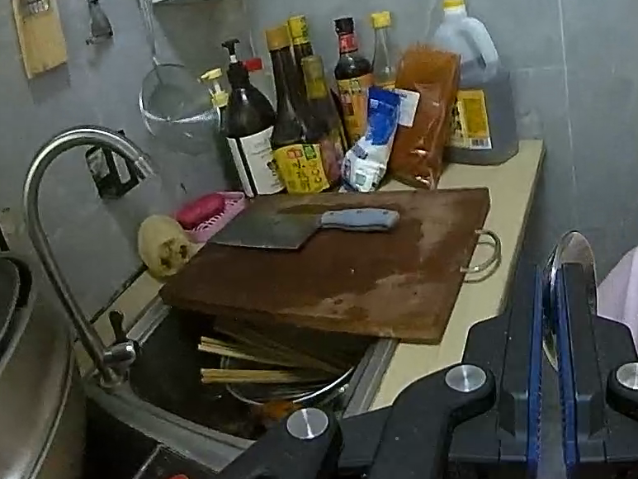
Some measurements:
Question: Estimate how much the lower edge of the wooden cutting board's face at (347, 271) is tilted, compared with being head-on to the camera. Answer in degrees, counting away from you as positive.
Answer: -56

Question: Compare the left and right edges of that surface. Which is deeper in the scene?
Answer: Left

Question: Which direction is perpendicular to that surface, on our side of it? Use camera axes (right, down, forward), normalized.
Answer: [-0.30, -0.83, -0.47]

